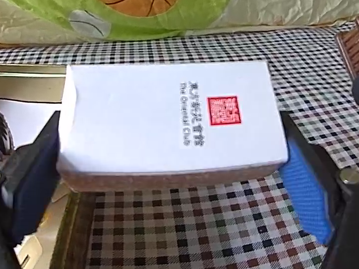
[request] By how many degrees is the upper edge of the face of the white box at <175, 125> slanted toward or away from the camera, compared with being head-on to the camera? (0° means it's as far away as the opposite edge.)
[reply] Away from the camera by 19 degrees.
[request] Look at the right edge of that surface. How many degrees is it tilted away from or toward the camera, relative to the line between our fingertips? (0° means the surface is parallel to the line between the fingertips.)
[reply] Away from the camera by 1 degree.
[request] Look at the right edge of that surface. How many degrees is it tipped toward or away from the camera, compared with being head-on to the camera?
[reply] Away from the camera by 3 degrees.
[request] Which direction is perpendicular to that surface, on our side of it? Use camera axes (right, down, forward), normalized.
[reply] [0.05, -0.30, -0.95]
